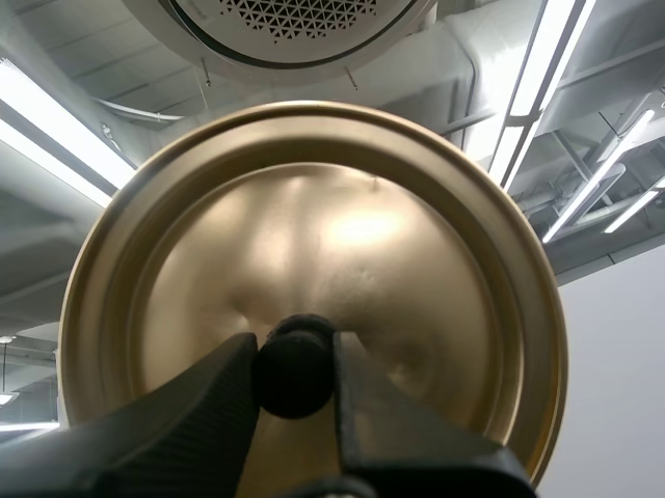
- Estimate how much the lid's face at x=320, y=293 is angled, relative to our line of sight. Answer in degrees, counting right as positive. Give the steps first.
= Normal (right, down, forward): [-0.05, -0.07, -1.00]
Result: -5
